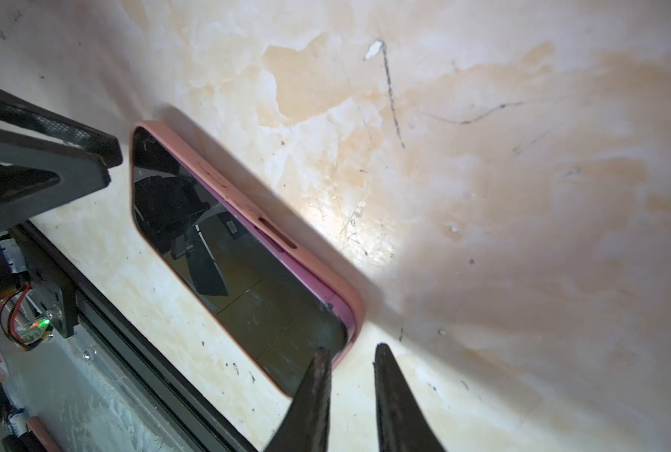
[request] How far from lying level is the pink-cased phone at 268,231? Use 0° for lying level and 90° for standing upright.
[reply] 1°
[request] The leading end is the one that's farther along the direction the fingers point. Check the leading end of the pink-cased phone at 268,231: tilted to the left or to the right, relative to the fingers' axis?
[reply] Left
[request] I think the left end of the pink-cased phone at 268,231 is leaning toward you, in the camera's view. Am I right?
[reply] No
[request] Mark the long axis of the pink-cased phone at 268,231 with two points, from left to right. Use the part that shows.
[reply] 144,117 and 367,322
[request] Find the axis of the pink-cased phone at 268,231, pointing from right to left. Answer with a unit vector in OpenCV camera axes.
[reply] [-0.76, -0.61, 0.23]
